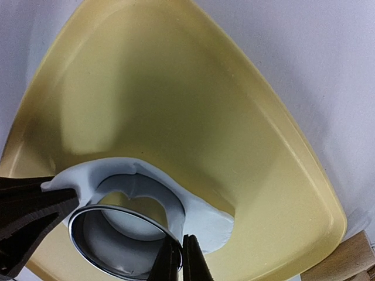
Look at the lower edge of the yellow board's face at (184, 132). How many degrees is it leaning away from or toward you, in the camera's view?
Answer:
18 deg away from me.
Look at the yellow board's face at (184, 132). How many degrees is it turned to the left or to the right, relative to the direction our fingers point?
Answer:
5 deg to the left.
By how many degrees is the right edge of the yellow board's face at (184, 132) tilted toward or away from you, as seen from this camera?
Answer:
5 deg toward me.
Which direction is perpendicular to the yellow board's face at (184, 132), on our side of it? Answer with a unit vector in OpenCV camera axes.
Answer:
x=-0.07, y=0.35, z=-0.94
